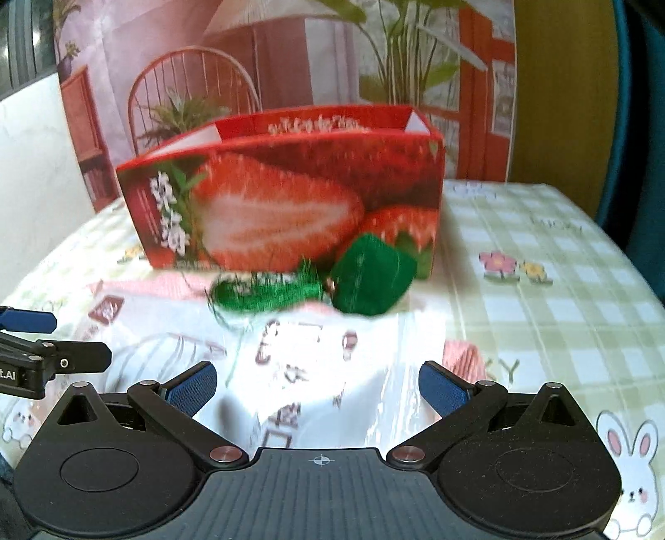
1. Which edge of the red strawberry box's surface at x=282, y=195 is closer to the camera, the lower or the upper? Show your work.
Normal (right, down, forward): x=-0.17, y=0.58, z=-0.80
Result: Upper
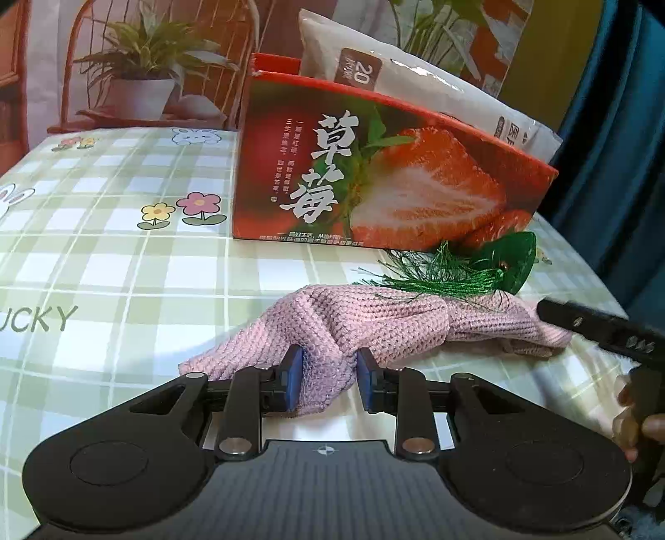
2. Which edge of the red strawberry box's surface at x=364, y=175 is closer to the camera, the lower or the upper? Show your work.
Normal (right, down, forward): x=0.21, y=0.68, z=-0.70
Result: Upper
